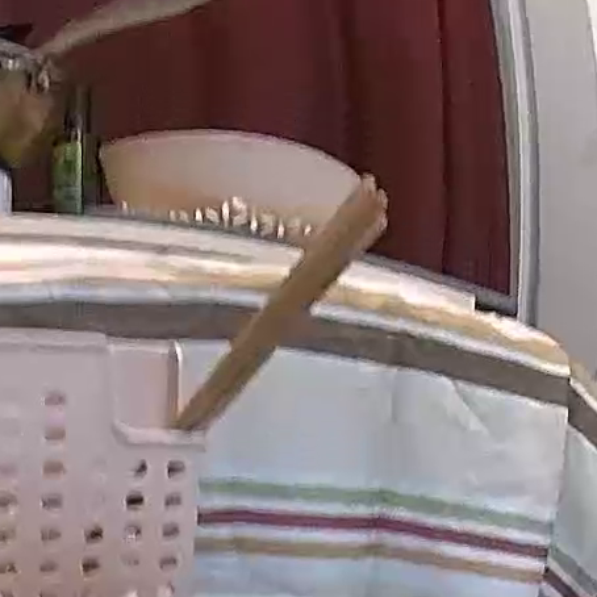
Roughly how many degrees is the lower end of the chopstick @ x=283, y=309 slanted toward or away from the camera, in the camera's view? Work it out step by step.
Ends: lower x=183, y=434; upper x=384, y=188
Axis, upper to lower (right, down, forward): [-0.62, 0.78, 0.04]
Result: Away by 4°
